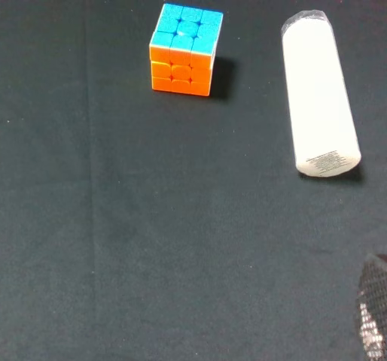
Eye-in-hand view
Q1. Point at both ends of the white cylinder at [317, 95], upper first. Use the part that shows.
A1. [302, 11] and [332, 176]

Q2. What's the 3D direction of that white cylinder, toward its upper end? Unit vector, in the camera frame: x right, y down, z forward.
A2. x=-0.02, y=-0.88, z=0.47

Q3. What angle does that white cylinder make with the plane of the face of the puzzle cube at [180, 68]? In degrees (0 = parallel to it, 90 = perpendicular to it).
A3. 81 degrees.

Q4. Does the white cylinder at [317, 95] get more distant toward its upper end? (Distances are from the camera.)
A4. Yes.

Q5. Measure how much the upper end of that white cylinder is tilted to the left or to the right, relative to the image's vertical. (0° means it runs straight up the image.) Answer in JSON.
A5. {"direction": "left", "degrees": 10}

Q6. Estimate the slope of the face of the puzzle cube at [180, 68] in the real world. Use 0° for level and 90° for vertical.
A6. 87 degrees.

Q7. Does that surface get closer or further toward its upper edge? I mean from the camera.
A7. Closer.

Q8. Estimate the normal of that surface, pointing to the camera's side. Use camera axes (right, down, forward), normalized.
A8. x=-0.14, y=0.88, z=-0.46

